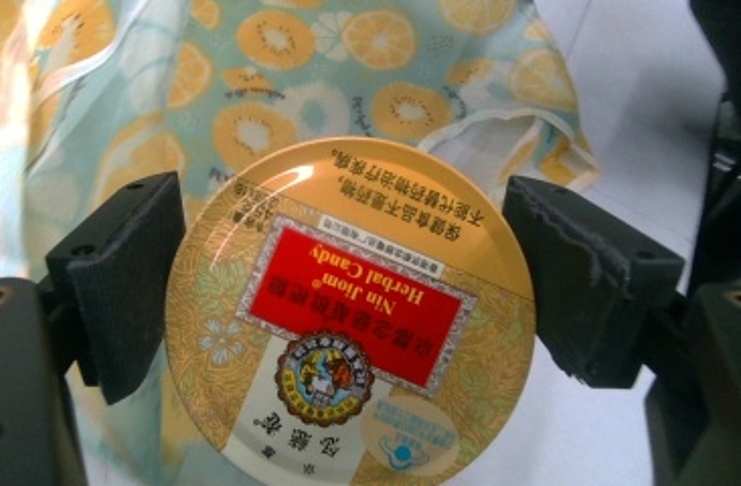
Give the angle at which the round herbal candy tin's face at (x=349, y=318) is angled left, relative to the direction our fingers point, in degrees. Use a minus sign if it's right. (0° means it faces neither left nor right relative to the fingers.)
1
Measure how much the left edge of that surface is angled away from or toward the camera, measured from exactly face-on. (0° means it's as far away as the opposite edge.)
4 degrees toward the camera
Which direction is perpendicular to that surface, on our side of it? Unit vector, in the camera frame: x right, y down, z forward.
(0.12, -0.02, -0.99)
